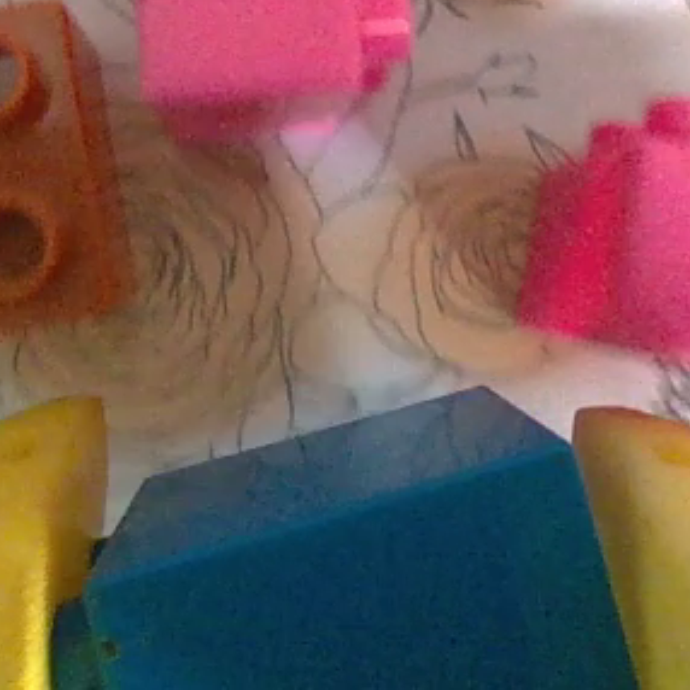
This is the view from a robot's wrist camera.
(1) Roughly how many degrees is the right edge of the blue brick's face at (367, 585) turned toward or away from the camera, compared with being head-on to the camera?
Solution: 7° away
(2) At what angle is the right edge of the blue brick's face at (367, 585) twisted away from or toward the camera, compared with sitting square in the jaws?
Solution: 6° away
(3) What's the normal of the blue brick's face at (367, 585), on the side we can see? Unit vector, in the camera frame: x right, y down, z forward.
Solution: x=0.09, y=0.06, z=-0.99
